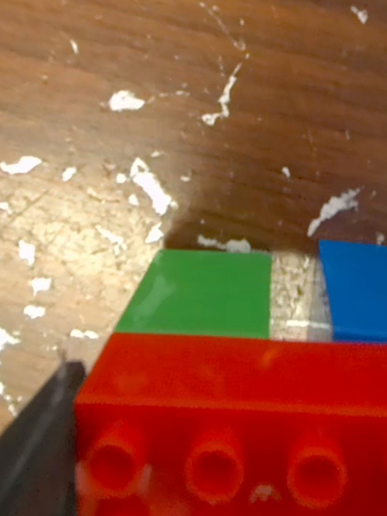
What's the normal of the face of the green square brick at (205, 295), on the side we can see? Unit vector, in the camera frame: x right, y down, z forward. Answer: [0.02, -0.91, -0.41]
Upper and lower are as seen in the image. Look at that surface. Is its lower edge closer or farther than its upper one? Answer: Closer.
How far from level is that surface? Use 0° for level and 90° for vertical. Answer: 87°.
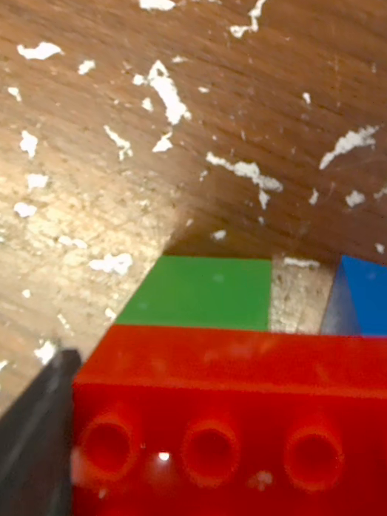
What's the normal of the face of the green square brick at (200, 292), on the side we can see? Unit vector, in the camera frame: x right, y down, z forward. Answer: [0.06, -0.94, -0.34]
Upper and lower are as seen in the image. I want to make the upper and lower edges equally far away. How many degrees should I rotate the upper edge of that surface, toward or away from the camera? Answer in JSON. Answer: {"turn": "toward", "degrees": 67}
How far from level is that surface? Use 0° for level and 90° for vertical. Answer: 85°.
